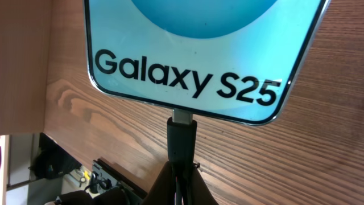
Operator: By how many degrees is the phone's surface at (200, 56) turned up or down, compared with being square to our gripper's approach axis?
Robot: 4 degrees up
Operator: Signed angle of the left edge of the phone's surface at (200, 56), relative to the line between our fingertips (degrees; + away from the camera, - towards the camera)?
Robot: 10
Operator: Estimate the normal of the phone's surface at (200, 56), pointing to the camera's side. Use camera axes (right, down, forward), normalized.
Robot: x=-0.18, y=0.34, z=-0.92
